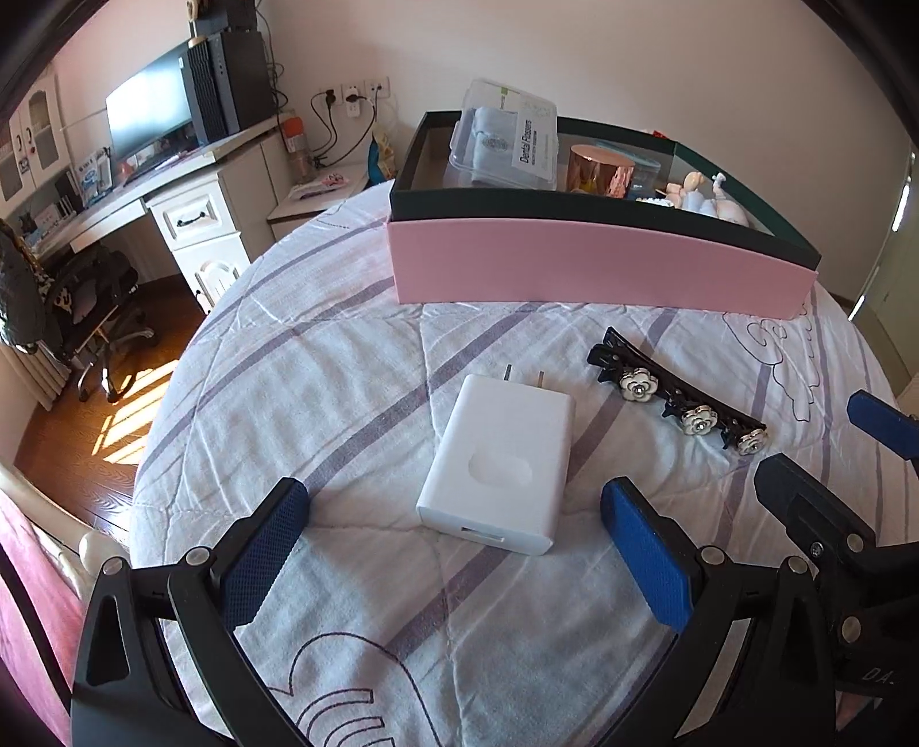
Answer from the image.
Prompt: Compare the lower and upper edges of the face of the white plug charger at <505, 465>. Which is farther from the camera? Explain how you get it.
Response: Normal (right, down, forward): (-0.03, -0.63, -0.78)
Result: Upper.

